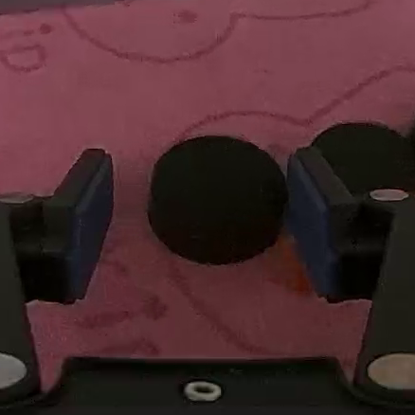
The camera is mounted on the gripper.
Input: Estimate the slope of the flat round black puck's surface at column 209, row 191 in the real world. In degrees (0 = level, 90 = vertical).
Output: 6 degrees.
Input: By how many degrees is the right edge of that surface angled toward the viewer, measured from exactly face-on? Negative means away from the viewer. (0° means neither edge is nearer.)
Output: -3
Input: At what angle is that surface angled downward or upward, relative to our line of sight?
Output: 34 degrees up.
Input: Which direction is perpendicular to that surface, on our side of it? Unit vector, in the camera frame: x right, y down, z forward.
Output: [0.03, -0.54, -0.84]
